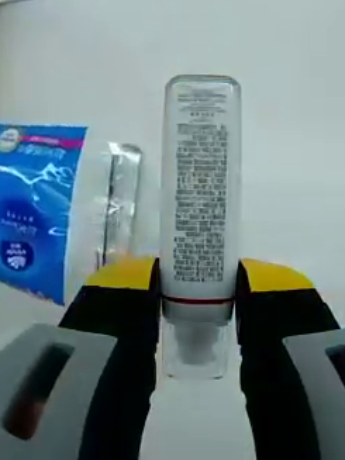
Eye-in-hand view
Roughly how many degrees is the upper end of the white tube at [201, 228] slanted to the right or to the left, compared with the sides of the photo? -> 2 degrees right.
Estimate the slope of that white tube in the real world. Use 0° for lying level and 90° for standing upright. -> 13 degrees.
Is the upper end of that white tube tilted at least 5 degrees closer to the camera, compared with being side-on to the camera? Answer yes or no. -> Yes.
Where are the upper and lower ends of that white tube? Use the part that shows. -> [204, 76] and [194, 377]
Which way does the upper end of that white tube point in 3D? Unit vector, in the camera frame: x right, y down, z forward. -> x=0.02, y=-0.98, z=-0.21
